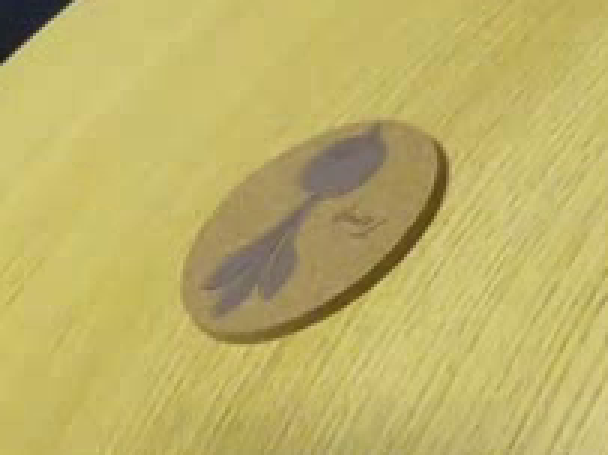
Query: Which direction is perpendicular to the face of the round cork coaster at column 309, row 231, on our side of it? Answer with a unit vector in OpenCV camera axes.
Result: (-0.52, -0.66, -0.54)
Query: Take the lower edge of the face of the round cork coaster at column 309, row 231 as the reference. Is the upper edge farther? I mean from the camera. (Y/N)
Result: Y
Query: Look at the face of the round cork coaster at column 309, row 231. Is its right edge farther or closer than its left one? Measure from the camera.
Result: closer
